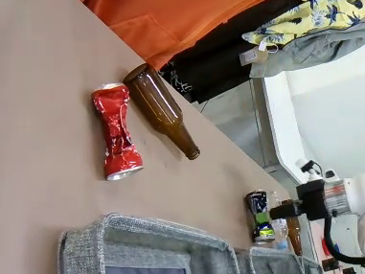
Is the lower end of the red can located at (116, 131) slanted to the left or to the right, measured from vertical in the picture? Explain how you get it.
Ends: lower (125, 177); upper (109, 84)
Result: To the right
